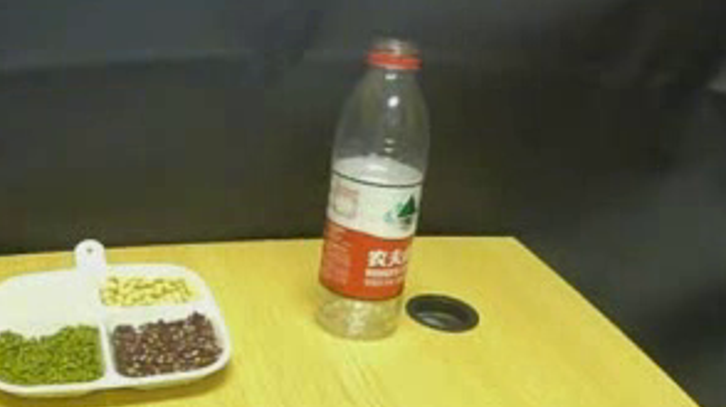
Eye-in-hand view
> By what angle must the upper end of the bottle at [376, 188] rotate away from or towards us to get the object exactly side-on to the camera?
Turn it 9 deg away from us
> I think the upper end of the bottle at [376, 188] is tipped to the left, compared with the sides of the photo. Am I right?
Nope
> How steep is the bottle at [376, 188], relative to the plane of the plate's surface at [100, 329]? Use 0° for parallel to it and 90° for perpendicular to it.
78 deg
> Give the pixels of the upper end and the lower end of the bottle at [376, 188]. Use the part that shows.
[395, 39] and [352, 337]
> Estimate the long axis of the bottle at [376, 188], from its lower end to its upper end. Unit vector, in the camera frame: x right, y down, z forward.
[0.13, -0.98, -0.17]
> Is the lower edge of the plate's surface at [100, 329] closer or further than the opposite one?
Closer
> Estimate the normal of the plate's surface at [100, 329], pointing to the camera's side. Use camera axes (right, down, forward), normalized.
[0.14, -0.92, -0.38]
